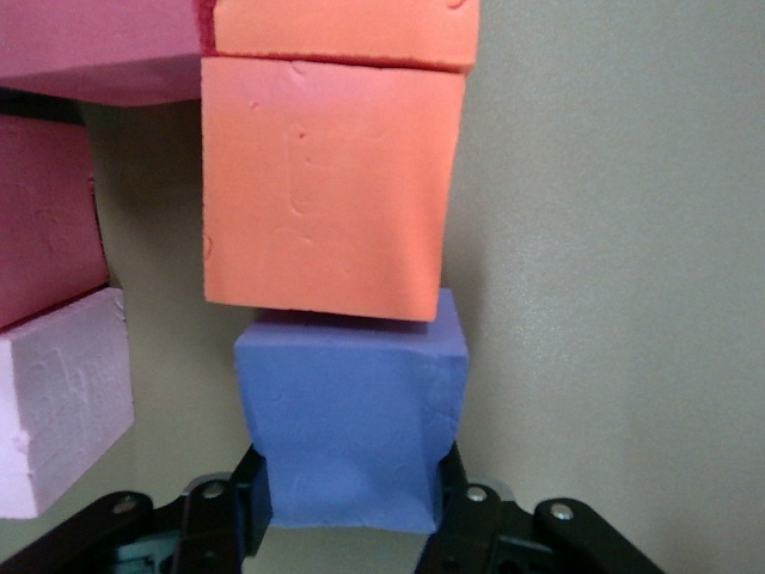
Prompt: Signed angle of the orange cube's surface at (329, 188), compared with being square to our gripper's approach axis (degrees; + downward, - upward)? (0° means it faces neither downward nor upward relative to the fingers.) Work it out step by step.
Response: Normal (right, down, forward): [-0.05, 0.24, -0.97]
Fingers: [0.01, -0.08, 1.00]
Result: 9

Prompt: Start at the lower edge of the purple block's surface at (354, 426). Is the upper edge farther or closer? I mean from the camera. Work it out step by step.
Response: Normal (right, down, forward): [-0.04, 0.31, -0.95]
Result: closer

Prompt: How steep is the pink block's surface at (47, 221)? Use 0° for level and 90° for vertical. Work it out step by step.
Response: Normal (right, down, forward): [1.00, 0.01, 0.01]
Up: [-0.08, 0.25, -0.96]
Result: 85 deg

